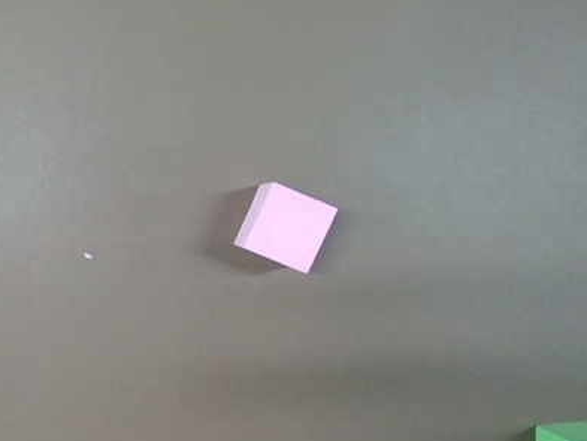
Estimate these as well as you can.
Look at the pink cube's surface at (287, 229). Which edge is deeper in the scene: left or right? right
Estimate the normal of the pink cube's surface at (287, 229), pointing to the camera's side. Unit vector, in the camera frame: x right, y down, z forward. x=0.23, y=0.00, z=-0.97
